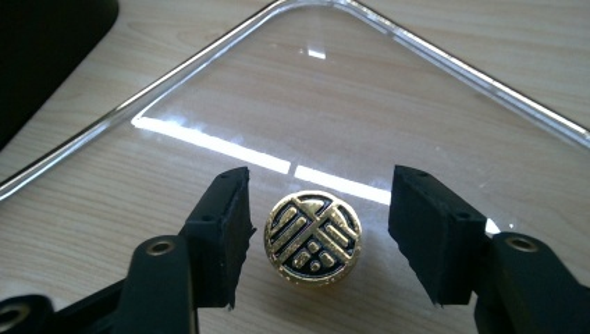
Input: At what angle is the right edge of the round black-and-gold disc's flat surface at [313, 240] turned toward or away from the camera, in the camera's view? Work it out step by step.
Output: Normal (right, down, forward): x=-0.08, y=-0.25, z=-0.97
Result: 1° toward
